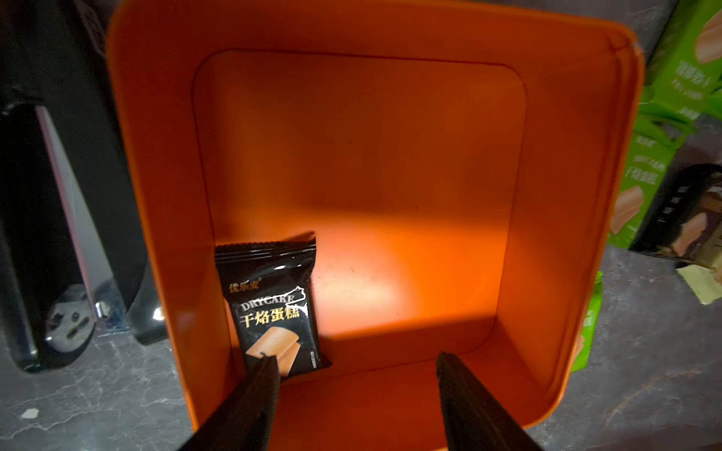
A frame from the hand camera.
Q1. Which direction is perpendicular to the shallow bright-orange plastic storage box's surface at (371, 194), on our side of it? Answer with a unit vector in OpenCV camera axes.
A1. [0.21, 0.27, -0.94]

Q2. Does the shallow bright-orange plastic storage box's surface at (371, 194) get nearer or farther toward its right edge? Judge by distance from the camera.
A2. farther

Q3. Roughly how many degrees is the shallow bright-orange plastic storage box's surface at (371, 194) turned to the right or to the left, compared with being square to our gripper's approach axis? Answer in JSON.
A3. {"direction": "right", "degrees": 12}

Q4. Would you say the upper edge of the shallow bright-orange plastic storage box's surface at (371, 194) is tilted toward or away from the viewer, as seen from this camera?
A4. toward

